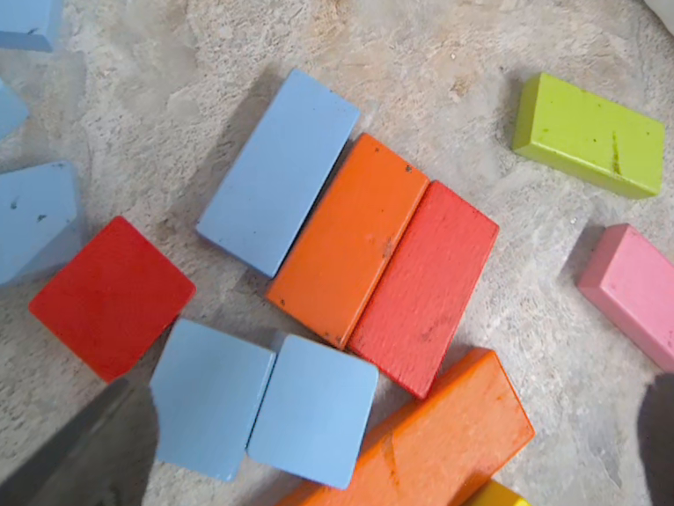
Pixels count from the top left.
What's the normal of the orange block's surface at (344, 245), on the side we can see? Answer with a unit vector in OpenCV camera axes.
(0.21, -0.05, -0.98)

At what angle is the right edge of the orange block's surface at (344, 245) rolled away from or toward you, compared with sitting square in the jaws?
18 degrees away from me

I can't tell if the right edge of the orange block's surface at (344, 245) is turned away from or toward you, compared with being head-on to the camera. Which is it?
away from me

